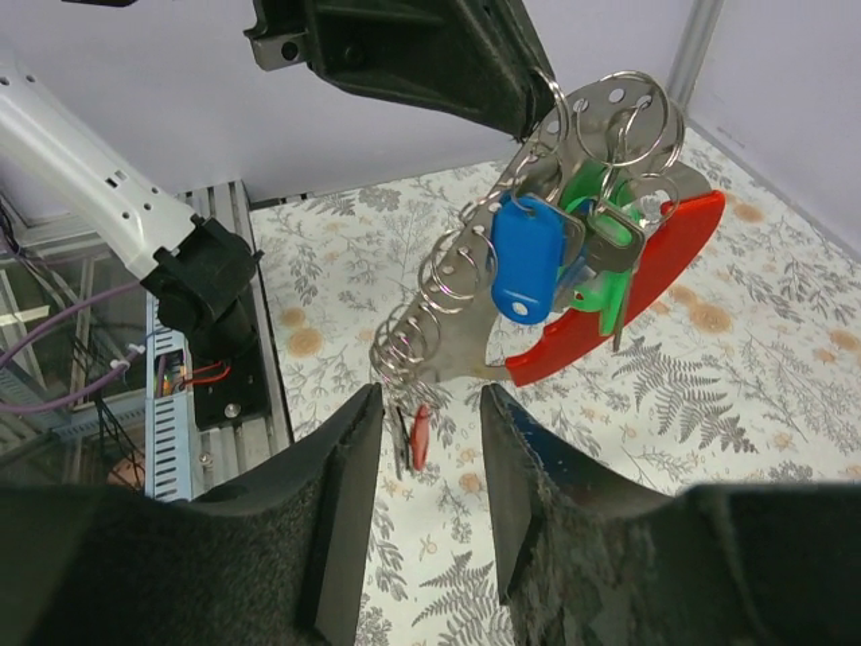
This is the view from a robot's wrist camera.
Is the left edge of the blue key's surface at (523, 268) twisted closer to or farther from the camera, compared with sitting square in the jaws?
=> farther
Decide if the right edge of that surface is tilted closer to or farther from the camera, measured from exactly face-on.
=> closer
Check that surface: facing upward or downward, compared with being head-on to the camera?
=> down
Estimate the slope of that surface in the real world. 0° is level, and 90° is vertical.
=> 83°
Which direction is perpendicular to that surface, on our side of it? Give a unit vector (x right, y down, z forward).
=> [-0.44, 0.61, -0.66]
